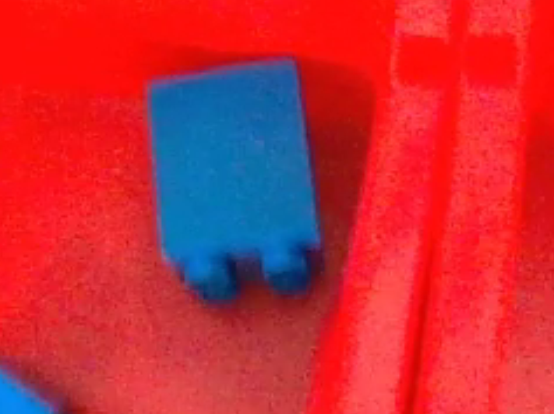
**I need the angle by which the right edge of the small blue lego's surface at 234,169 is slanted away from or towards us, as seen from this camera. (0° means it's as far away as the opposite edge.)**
9 degrees towards us

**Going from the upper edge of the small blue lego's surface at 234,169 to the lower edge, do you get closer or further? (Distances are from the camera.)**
closer

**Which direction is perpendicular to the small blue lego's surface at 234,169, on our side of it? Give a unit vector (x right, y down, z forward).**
[-0.10, -0.31, -0.94]

